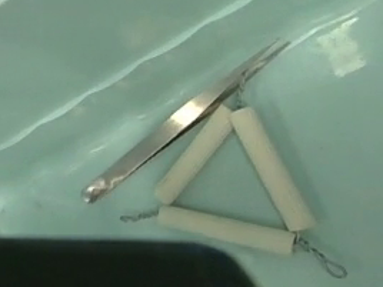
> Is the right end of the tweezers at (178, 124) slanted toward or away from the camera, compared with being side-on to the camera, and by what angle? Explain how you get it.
Ends: right (285, 39); left (84, 199)
Axis, left to right (right, down, forward): [0.73, -0.64, -0.24]
Result: Toward by 14°.
